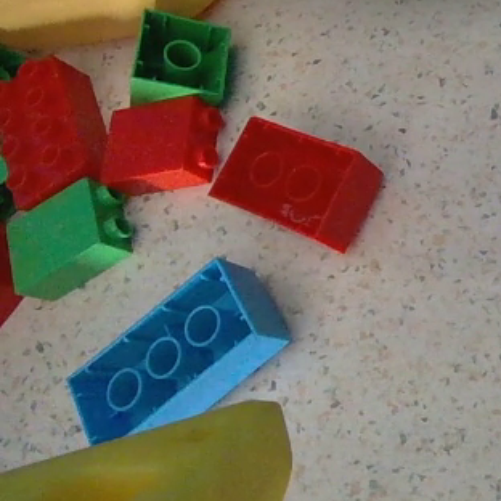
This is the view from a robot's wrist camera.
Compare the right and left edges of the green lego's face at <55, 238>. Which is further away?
The left edge

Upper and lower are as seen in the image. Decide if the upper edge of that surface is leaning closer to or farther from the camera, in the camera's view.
Farther from the camera

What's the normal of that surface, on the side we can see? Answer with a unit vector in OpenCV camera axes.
[-0.57, -0.24, -0.78]

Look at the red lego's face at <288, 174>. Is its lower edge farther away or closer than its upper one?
Closer

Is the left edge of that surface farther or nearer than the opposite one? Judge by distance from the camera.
Farther

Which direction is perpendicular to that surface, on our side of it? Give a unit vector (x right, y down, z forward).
[-0.58, -0.26, -0.77]

